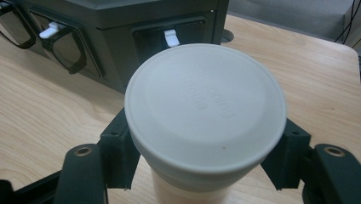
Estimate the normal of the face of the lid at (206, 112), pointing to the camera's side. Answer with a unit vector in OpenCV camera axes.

(0.00, -0.59, -0.81)

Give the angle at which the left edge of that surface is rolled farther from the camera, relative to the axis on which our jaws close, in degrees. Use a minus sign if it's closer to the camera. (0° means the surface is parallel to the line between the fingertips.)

0

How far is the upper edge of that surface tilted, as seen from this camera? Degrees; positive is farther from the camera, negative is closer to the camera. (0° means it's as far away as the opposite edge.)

33

